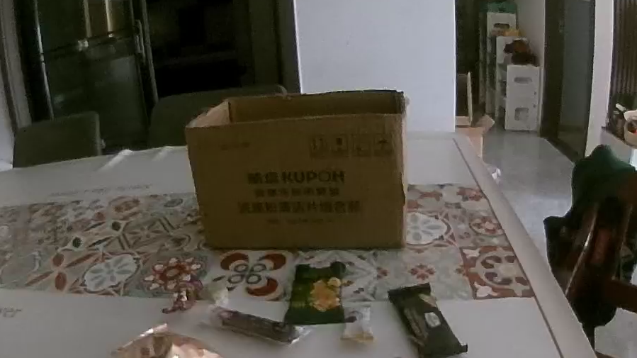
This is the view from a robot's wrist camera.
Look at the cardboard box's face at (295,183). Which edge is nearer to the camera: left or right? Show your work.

Normal (right, down, forward): (-0.15, 0.39, -0.91)
Result: the right edge

